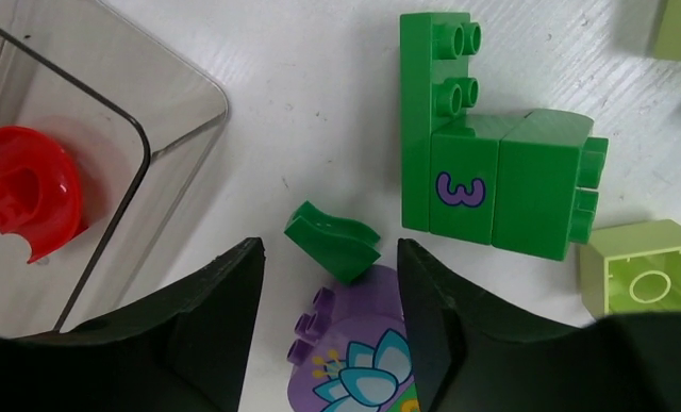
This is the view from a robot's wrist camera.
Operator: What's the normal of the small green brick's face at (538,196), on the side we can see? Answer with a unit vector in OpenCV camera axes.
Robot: [-0.55, 0.34, -0.77]
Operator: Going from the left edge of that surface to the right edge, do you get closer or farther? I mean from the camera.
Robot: closer
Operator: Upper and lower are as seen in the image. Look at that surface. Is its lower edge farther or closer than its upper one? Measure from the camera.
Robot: farther
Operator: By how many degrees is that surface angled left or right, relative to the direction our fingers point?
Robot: 36° left
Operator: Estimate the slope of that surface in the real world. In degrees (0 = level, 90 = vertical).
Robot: 28°
